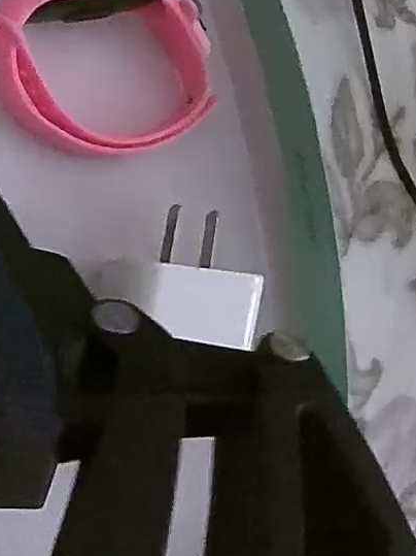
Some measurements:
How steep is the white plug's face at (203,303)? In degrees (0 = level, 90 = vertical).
1°.
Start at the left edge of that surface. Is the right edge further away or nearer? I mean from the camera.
Further away.
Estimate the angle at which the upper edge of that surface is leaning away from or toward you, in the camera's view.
Toward by 6°.
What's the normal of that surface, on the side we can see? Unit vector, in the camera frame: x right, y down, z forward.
(0.52, 0.05, -0.85)
